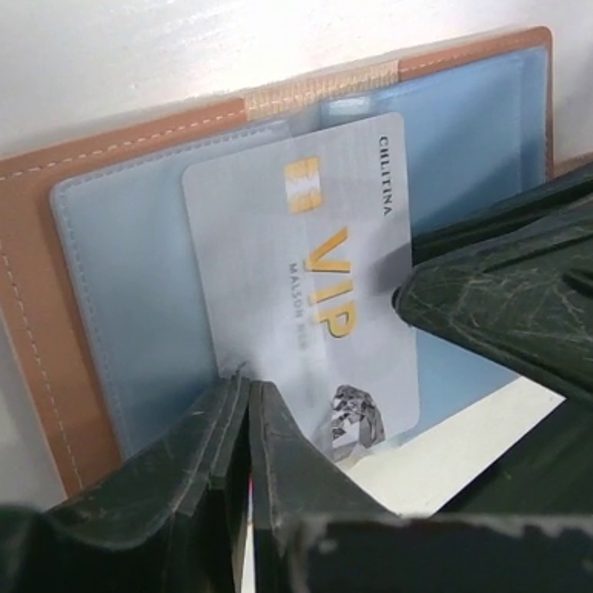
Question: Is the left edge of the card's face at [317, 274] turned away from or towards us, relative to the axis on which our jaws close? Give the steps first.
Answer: Normal (right, down, forward): x=0.56, y=0.22, z=-0.80
Line between the fingertips: x=1.00, y=0.00, z=0.03
Result: towards

